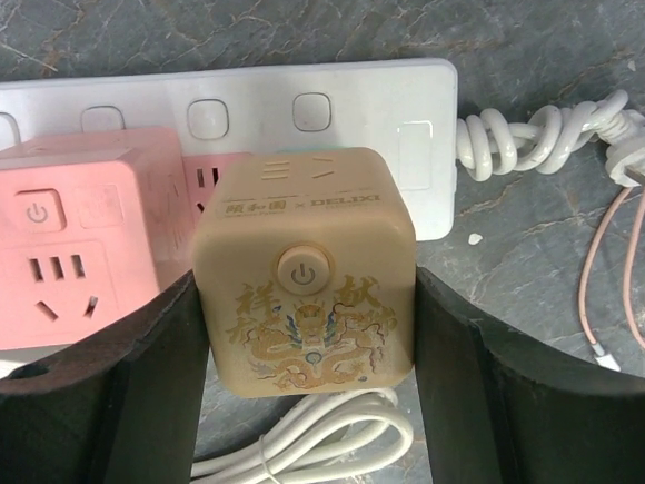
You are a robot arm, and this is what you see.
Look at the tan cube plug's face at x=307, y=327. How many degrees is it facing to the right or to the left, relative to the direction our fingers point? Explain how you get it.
Normal (right, down, forward): [0.04, 0.35, -0.93]
Fingers: [-0.01, -0.80, 0.60]
Result: to the right by 2 deg
